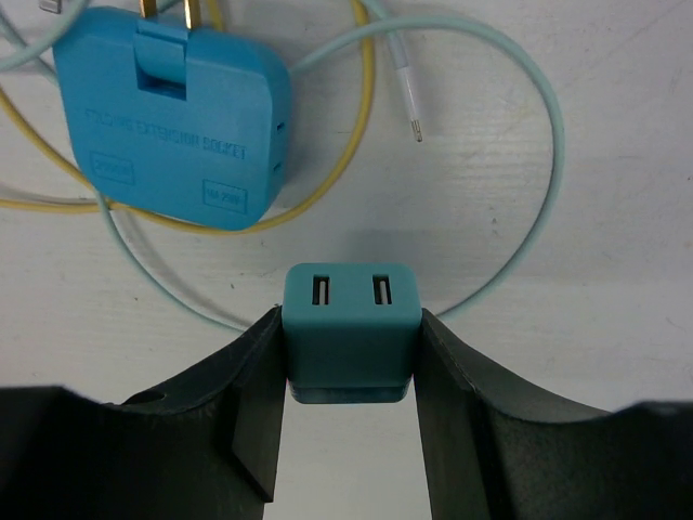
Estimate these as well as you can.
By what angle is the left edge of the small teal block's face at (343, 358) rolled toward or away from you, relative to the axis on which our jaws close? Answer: Toward by 3 degrees
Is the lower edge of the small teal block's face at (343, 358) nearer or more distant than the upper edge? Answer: More distant
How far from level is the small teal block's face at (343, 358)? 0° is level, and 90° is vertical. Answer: 8 degrees
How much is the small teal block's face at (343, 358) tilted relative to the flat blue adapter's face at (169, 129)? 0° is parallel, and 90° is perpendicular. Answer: 14 degrees
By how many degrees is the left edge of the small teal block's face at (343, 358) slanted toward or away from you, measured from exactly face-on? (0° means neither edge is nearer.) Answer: Toward by 3 degrees
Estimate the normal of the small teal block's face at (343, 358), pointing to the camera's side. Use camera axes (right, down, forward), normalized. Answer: [0.04, 0.58, -0.81]
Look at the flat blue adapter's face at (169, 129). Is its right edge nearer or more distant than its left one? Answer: Nearer
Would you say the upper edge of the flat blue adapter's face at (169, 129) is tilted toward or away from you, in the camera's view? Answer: Toward
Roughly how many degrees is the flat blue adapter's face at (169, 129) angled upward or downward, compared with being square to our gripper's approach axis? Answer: Up by 17 degrees
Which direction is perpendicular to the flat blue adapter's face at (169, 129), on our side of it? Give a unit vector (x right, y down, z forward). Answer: [-0.20, 0.52, -0.83]
